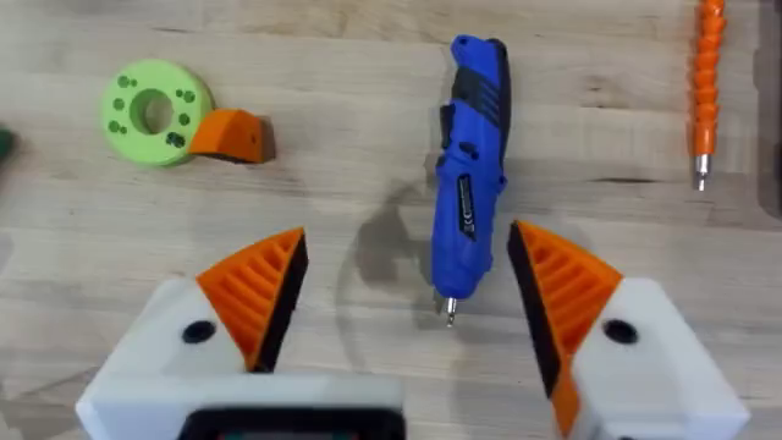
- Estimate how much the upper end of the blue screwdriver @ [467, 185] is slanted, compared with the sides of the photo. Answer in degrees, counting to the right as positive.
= 7
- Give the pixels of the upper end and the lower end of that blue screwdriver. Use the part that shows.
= [486, 36] and [450, 325]
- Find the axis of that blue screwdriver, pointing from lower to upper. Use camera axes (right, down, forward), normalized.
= [0.13, -0.99, 0.01]
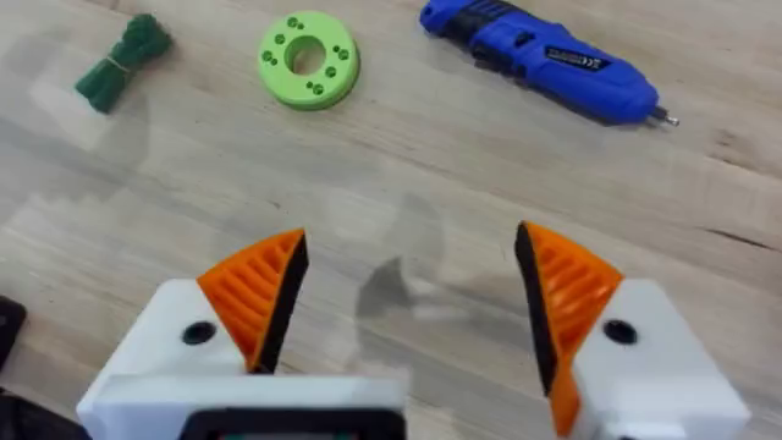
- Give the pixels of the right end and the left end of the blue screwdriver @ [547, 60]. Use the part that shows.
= [680, 121] and [424, 5]
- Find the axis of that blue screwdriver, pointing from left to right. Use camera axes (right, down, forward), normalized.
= [0.86, 0.48, -0.18]
